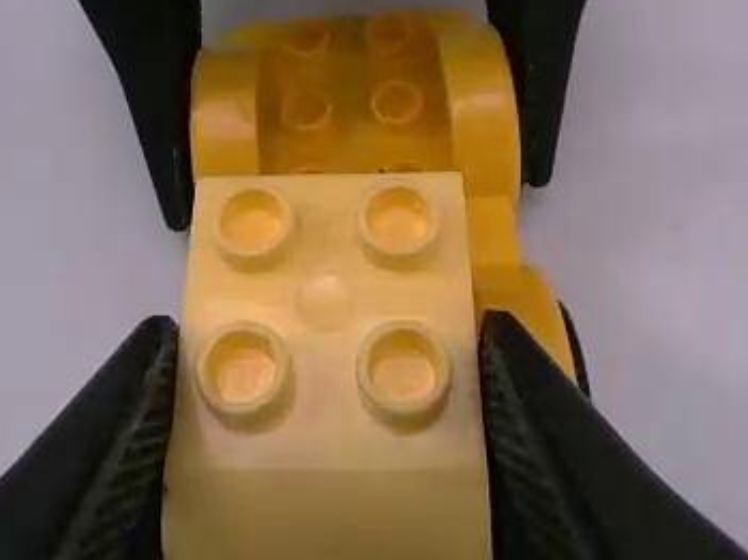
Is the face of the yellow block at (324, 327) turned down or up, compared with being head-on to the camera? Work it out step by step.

Normal (right, down, forward): (0.00, -0.35, -0.94)
Result: Up.

